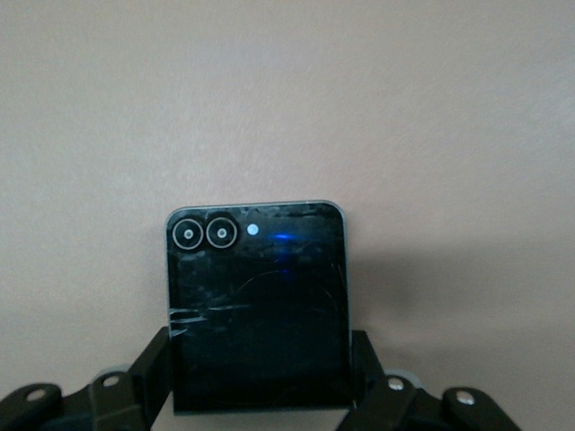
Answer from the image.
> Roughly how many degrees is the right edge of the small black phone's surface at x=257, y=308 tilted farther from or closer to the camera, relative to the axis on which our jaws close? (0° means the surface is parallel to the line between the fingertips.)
0°
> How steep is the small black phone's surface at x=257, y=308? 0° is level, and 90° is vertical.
1°
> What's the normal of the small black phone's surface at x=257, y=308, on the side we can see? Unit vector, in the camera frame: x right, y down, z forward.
x=0.00, y=-0.02, z=-1.00
